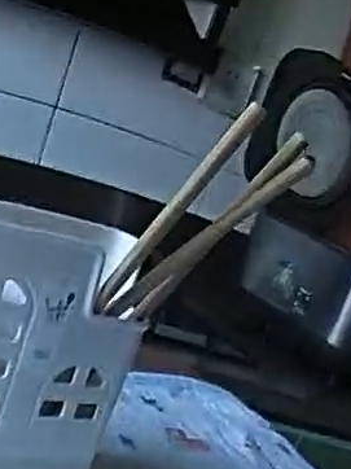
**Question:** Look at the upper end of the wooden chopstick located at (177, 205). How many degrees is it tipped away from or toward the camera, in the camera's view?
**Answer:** toward by 16°

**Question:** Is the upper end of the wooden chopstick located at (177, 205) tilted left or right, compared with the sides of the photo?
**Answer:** right

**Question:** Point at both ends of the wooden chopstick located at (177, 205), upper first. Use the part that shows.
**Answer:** (261, 104) and (92, 310)

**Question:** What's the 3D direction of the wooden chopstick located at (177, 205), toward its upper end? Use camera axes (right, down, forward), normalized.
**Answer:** (0.60, -0.74, -0.30)

